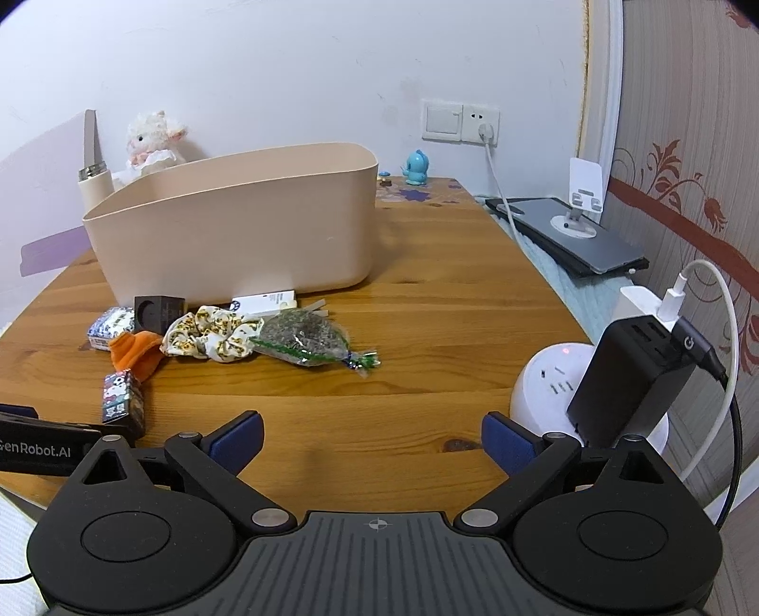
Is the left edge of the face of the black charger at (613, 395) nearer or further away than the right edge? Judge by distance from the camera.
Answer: Further away.
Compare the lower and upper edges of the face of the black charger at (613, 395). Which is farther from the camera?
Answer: Lower.
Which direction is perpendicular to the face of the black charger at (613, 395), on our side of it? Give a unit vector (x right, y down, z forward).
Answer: [-0.98, 0.12, -0.18]
